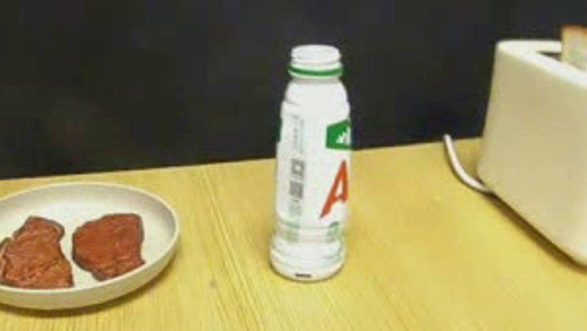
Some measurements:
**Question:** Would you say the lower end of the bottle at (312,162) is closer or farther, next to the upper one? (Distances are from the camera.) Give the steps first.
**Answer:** Ends: lower (304,279); upper (312,45)
Axis, upper to lower (right, down, forward): x=-0.02, y=0.96, z=0.27
Result: farther

